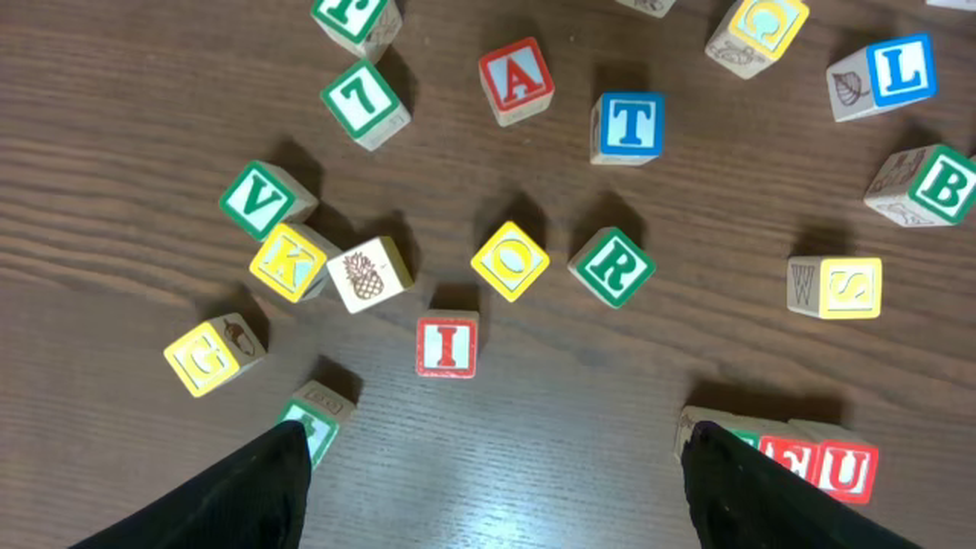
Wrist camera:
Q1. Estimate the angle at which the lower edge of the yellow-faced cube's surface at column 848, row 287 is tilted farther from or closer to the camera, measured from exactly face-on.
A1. farther from the camera by 7 degrees

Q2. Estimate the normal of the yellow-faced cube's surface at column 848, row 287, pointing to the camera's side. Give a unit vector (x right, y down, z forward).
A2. [-0.03, 0.08, -1.00]

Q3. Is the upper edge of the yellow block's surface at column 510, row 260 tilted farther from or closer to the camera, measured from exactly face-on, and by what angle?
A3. closer to the camera by 2 degrees

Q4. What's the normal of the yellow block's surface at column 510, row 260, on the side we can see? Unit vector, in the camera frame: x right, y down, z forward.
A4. [-0.02, 0.07, -1.00]

